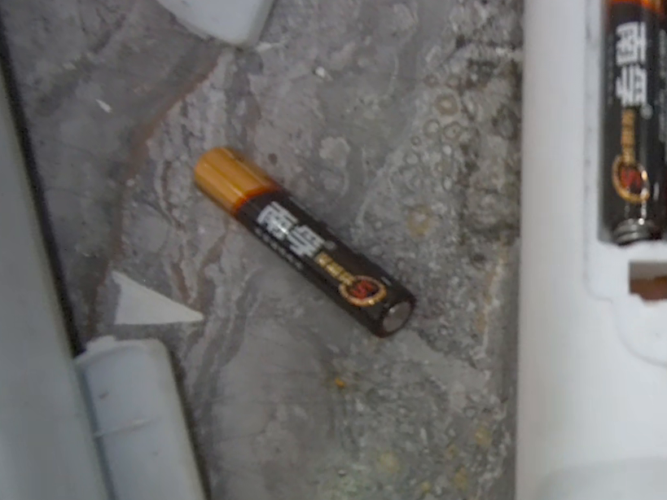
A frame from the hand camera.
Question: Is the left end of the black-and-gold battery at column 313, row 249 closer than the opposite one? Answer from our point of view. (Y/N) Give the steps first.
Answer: Ends: left column 202, row 156; right column 403, row 325
Axis, right to left (right, down, forward): (-0.64, -0.57, 0.51)
Result: N

